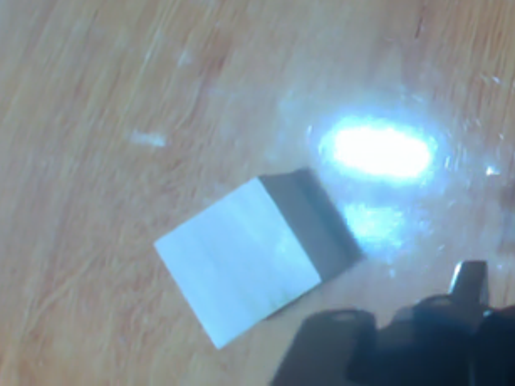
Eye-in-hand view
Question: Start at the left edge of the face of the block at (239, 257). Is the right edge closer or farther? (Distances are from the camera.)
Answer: Closer

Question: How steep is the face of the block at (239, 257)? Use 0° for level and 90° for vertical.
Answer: 2 degrees

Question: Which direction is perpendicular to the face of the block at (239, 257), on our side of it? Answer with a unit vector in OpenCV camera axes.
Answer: [-0.31, 0.06, -0.95]

